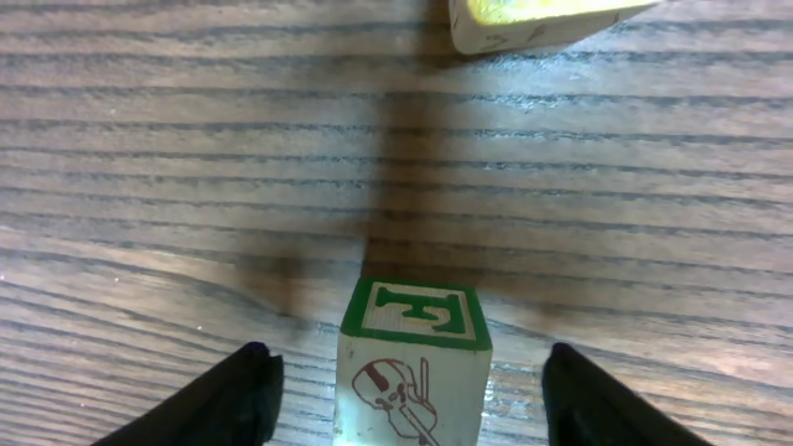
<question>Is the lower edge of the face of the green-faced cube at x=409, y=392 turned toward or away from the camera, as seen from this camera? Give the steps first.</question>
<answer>Normal (right, down, forward): [-0.06, 0.16, -0.98]
Result: away</answer>
